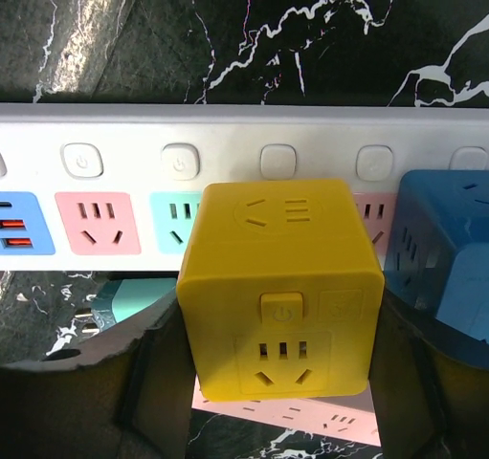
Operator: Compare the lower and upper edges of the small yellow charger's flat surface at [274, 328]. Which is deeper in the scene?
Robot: lower
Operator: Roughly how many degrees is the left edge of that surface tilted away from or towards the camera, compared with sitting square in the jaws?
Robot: 3 degrees towards
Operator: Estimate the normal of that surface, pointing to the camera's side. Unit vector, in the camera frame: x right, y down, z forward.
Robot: x=-0.04, y=0.47, z=-0.88
